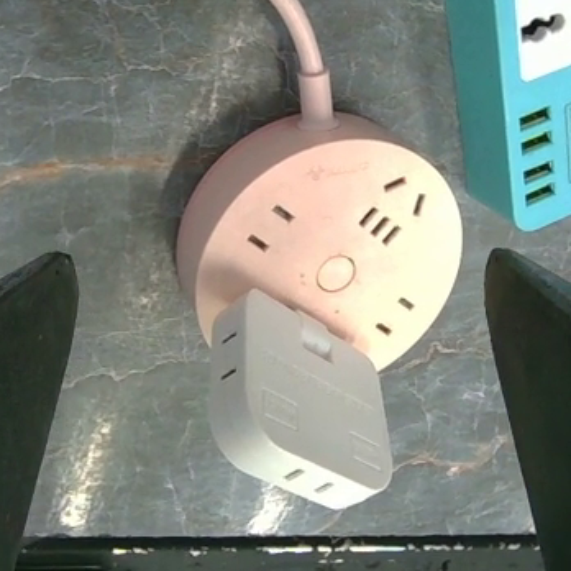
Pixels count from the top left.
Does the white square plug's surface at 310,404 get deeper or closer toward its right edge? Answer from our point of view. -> Deeper.
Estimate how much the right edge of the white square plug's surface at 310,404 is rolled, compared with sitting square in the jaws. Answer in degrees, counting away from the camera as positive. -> 44
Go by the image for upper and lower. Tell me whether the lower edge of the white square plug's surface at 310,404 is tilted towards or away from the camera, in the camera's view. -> Towards the camera.
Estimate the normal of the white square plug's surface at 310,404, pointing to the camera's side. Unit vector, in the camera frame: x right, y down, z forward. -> x=0.69, y=-0.48, z=-0.54
